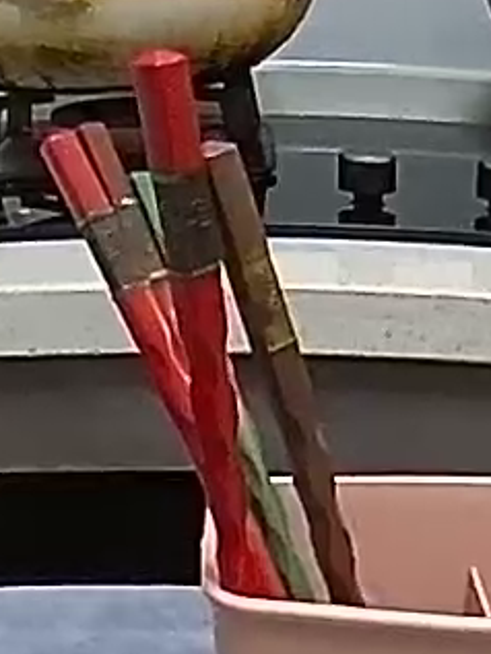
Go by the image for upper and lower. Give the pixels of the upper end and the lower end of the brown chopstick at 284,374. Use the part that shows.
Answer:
215,142 and 345,608
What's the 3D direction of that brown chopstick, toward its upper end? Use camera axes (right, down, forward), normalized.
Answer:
(-0.24, -0.87, -0.42)
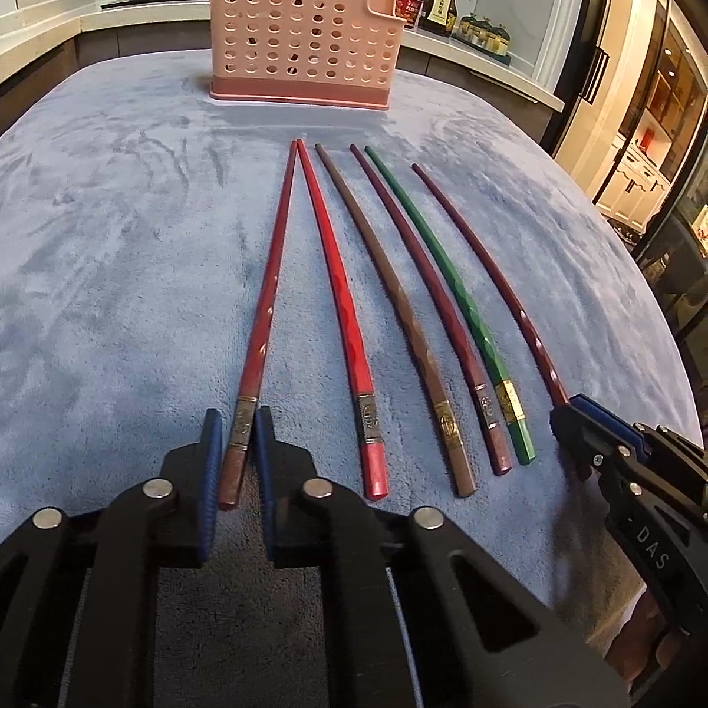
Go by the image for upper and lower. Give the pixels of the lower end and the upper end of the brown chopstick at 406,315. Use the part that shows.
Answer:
467,496 and 316,144
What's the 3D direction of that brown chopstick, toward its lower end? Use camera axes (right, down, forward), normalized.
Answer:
(0.27, 0.86, -0.44)
